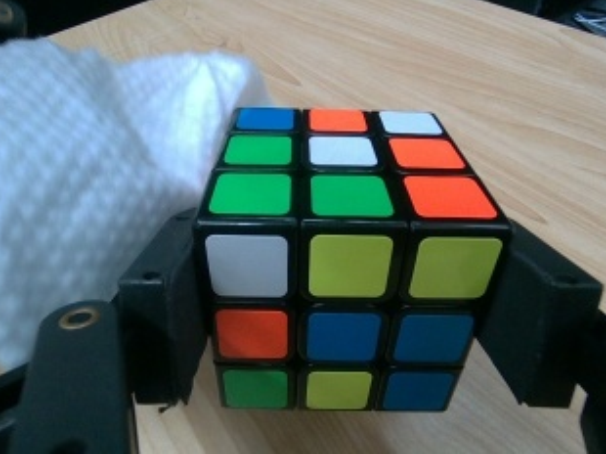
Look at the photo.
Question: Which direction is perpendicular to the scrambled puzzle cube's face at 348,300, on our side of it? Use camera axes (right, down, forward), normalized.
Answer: [0.02, 0.57, -0.82]

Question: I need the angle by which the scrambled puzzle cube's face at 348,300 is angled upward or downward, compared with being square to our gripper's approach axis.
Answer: Down by 16°.

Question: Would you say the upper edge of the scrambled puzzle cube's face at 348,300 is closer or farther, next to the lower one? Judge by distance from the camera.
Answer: Closer.

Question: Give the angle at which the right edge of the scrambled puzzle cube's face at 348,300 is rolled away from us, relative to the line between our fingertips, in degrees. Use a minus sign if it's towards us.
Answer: 0

